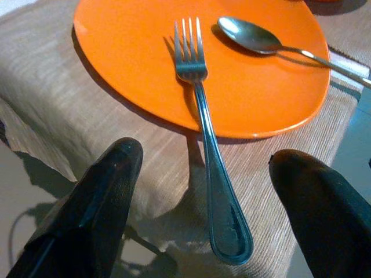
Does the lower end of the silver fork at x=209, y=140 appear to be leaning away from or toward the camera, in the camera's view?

Toward.

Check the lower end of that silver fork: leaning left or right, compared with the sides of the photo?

Right.

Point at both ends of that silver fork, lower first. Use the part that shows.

x=237, y=264 and x=180, y=19

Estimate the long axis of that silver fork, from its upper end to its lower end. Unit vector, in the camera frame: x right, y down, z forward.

x=0.14, y=0.82, z=-0.55

